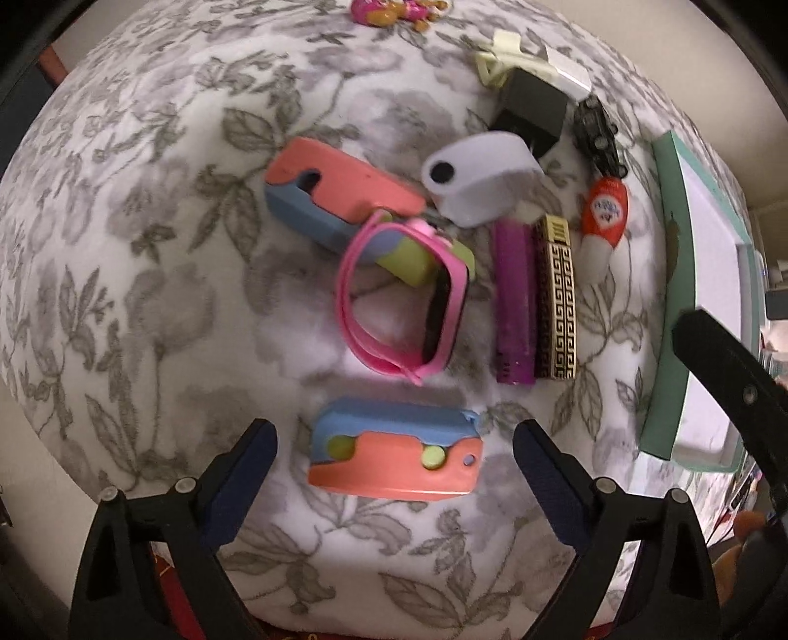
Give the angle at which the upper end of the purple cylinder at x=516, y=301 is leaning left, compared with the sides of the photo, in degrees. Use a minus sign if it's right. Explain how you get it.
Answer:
Ends: upper x=510, y=218; lower x=516, y=384
Result: 2
